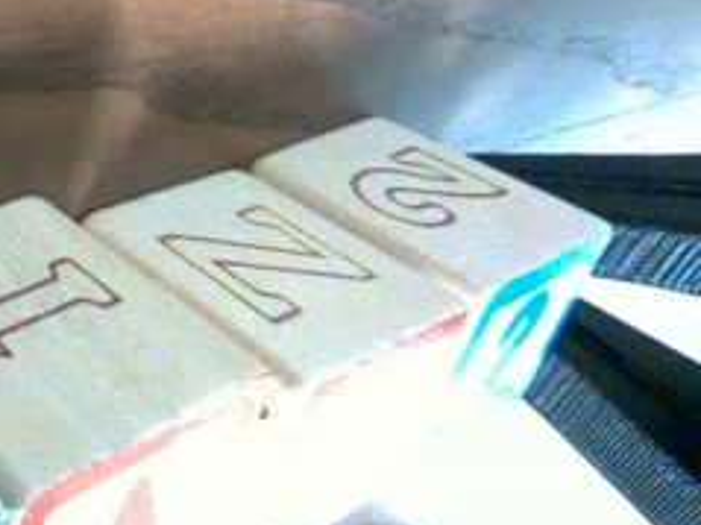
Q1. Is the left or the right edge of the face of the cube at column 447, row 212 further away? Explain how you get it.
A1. Normal (right, down, forward): x=0.36, y=-0.81, z=-0.47
Result: Right.

